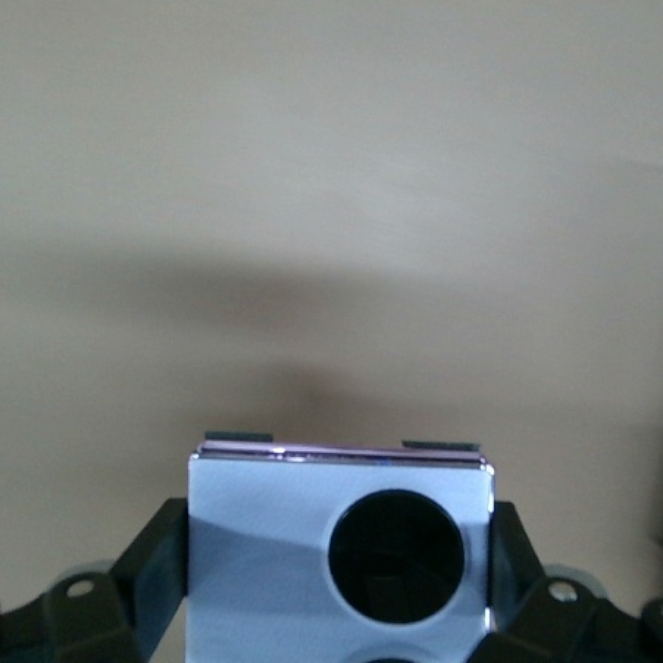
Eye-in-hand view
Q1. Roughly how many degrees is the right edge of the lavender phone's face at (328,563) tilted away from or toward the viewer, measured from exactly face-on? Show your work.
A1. Normal (right, down, forward): (-0.15, 0.02, -0.99)
Result: Toward the viewer by 9°

